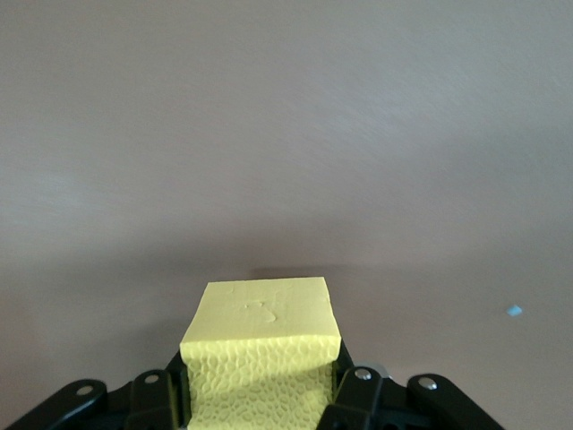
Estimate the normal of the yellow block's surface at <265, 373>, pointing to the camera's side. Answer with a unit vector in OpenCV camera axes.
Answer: x=0.04, y=0.10, z=-0.99
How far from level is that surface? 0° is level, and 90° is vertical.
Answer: 3 deg.
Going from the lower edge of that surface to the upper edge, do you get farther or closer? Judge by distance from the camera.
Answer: Closer.
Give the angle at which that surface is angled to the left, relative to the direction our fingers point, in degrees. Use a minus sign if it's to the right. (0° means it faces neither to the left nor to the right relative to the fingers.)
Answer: -2
